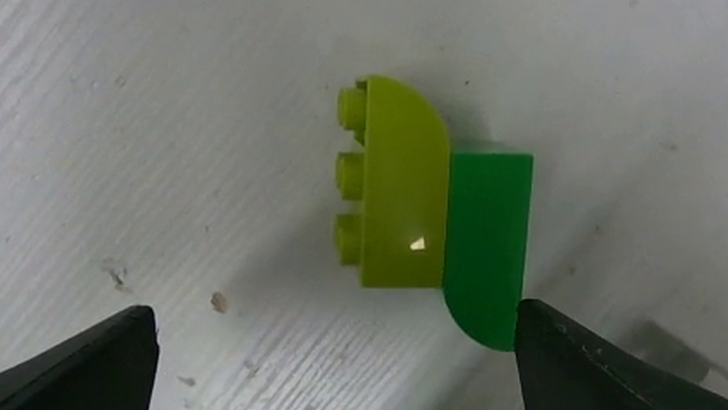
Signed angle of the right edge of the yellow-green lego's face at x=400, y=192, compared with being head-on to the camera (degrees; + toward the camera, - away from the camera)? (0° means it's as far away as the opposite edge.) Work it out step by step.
Normal (right, down, forward): [0.06, 0.12, -0.99]
Result: -6
